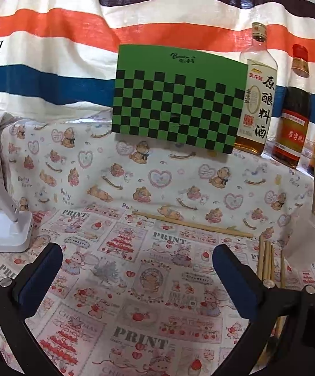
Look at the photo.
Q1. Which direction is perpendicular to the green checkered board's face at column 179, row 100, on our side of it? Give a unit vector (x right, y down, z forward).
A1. [-0.13, 0.47, -0.87]

